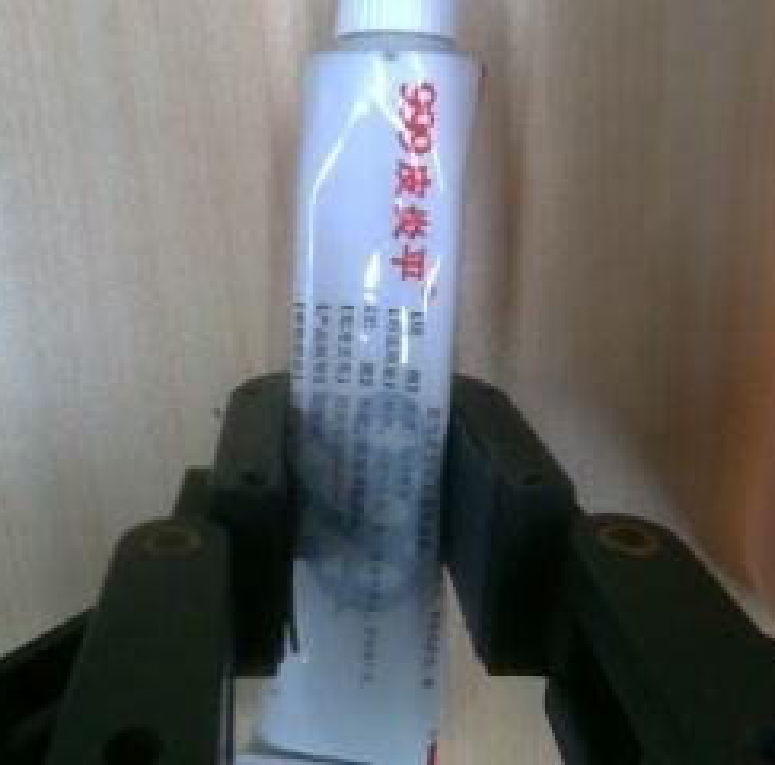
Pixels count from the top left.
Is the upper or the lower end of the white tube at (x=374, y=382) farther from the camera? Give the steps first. Ends: upper (x=386, y=0); lower (x=362, y=762)
Axis, lower to upper (right, down, forward): x=0.03, y=-0.99, z=-0.17
Result: the lower end
